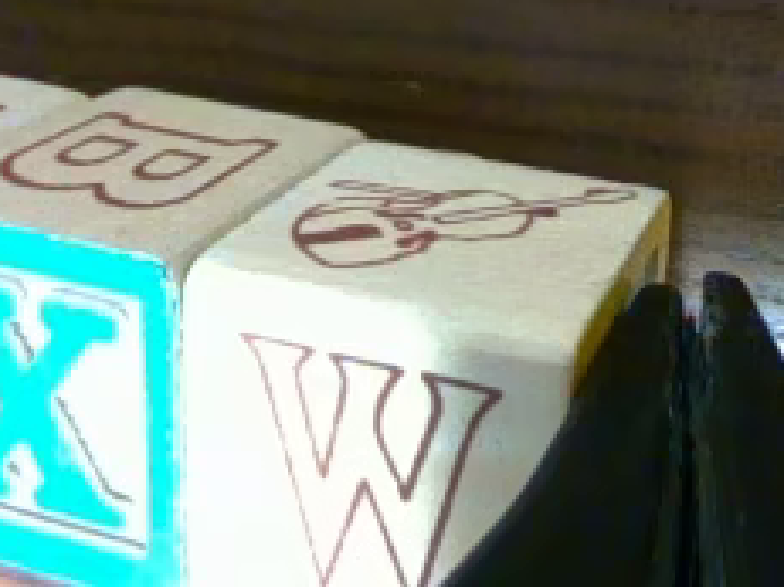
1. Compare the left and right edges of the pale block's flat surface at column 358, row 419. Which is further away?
the left edge
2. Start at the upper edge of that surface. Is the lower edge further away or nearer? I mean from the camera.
further away
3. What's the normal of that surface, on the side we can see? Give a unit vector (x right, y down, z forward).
[-0.43, 0.40, -0.81]
